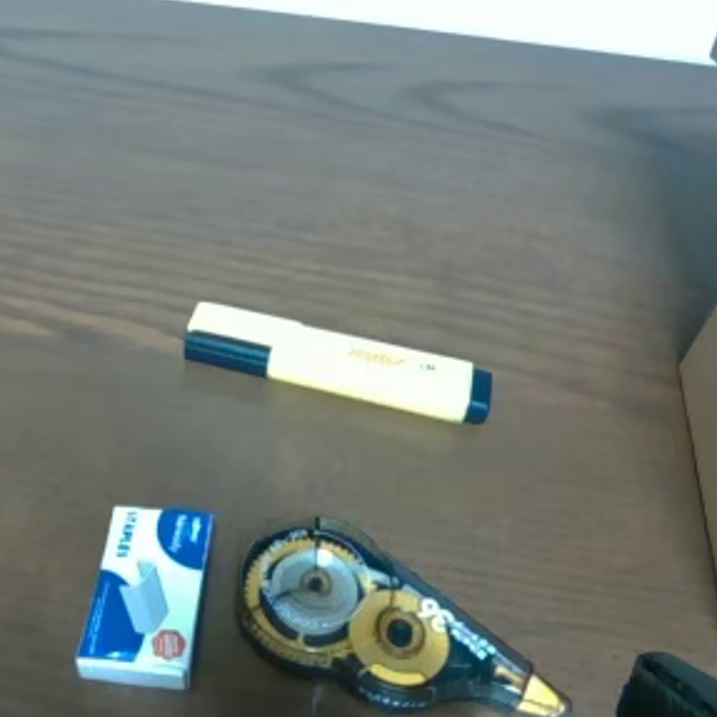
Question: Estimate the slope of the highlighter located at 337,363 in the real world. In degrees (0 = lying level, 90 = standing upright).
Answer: 0°.

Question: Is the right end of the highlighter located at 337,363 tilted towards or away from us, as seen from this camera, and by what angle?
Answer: Towards us by 1°.

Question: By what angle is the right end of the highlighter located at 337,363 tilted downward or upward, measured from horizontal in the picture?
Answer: Downward by 13°.

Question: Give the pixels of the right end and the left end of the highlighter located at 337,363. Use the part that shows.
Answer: 492,399 and 187,329

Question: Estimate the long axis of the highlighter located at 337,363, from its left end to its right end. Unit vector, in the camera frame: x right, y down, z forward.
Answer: [0.97, 0.23, 0.00]

